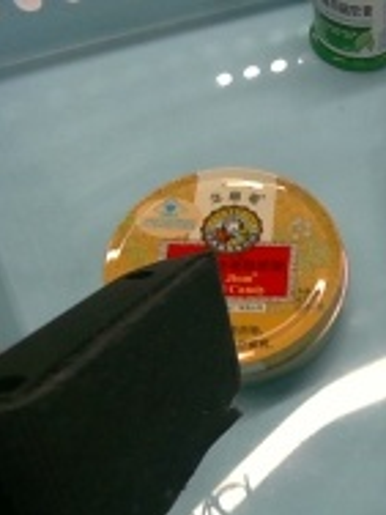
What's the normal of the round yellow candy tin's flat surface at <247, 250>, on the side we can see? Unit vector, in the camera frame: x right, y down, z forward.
(-0.26, -0.50, -0.82)
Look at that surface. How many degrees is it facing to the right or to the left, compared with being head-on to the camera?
Left by 13 degrees.
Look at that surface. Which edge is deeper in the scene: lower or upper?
Upper.
